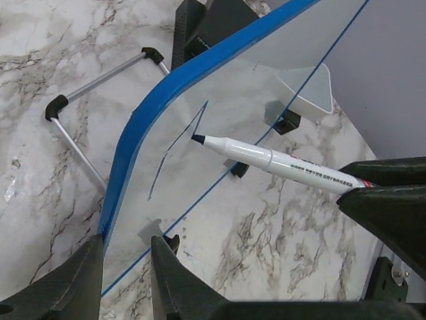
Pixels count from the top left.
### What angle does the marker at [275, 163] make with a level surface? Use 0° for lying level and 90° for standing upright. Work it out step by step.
Ends: left [192, 136]; right [371, 194]
Axis, right to left (right, down, forward): [-0.92, -0.30, -0.25]
Up: [0.65, -0.31, -0.70]
Result: 19°

